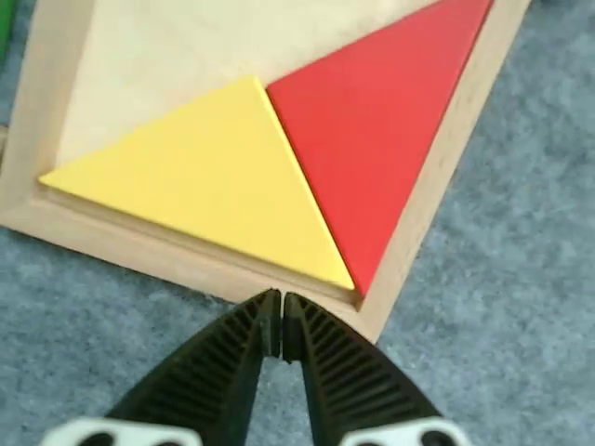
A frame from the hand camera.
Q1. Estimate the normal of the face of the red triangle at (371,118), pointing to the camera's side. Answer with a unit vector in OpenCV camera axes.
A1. x=-0.05, y=0.17, z=-0.98

